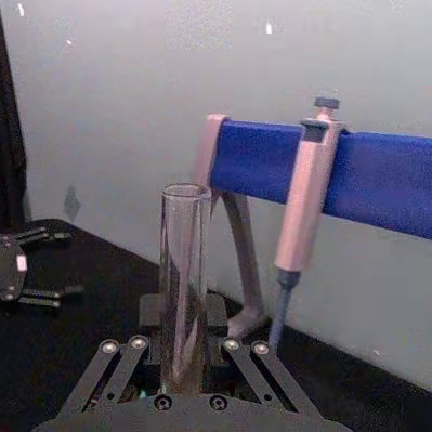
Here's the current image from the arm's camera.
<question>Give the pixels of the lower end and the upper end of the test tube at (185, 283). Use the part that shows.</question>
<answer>(181, 393) and (189, 183)</answer>
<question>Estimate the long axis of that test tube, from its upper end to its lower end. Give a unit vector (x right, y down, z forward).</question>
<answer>(-0.05, 0.96, 0.28)</answer>
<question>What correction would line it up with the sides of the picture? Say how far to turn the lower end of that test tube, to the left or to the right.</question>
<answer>turn it 2 degrees right</answer>
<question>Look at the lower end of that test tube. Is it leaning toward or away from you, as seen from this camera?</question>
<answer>away</answer>
